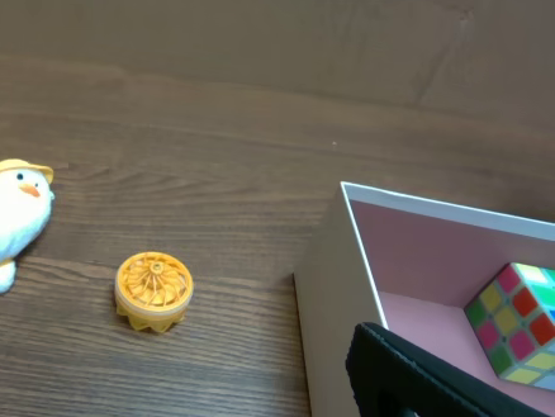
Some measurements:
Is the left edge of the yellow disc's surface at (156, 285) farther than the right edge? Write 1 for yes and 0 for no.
0
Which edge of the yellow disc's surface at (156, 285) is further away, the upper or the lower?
Upper
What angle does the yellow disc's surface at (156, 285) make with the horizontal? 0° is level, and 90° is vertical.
2 deg
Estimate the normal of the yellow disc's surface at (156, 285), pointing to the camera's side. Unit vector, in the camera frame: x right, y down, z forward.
(0.30, -0.76, -0.57)
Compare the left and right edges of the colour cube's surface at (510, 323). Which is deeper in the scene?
Left
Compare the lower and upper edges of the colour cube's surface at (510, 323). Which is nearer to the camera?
Lower
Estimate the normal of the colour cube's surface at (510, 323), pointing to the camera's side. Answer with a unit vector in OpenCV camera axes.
(-0.96, -0.17, -0.23)
